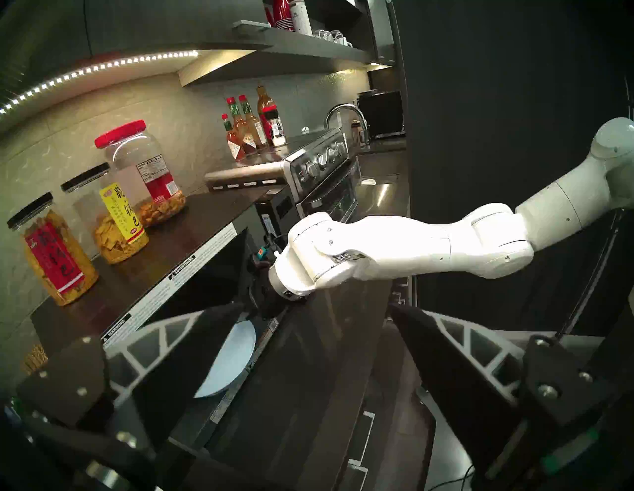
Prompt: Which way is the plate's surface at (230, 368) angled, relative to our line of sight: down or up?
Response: Up.

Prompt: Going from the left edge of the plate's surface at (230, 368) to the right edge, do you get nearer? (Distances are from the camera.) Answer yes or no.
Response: Yes.

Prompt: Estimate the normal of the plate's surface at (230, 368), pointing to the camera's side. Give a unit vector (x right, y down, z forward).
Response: (-0.39, -0.79, -0.48)

